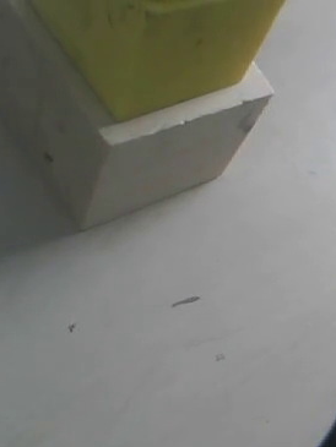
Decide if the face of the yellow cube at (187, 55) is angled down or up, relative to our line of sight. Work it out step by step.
Normal (right, down, forward): [0.53, 0.81, -0.26]
Result: Down
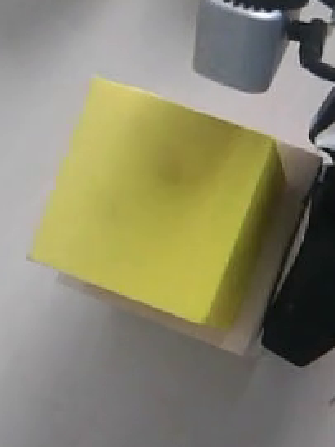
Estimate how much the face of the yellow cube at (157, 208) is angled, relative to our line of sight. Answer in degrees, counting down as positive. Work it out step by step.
Normal (right, down, forward): [-0.19, -0.14, -0.97]
Result: -9
